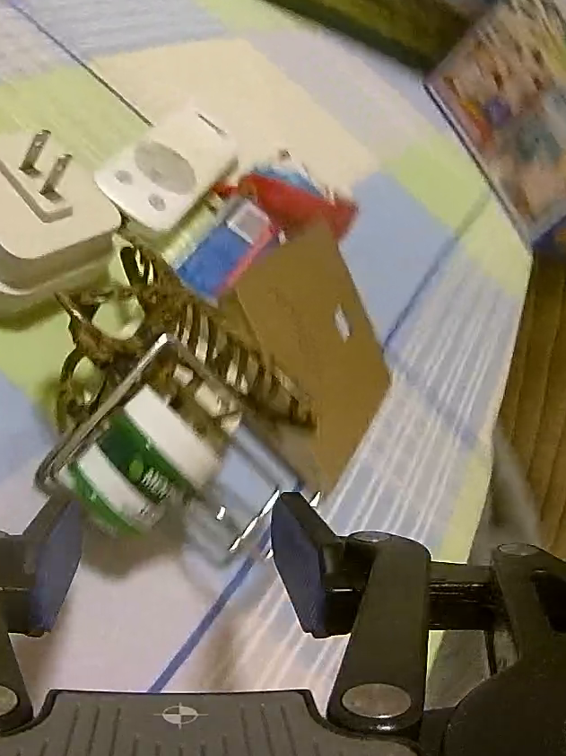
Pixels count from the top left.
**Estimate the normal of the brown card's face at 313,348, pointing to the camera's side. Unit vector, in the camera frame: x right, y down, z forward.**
[0.80, -0.23, -0.56]

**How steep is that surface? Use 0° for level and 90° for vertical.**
21 degrees

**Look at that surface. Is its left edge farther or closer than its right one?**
closer

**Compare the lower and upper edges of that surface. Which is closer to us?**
the lower edge

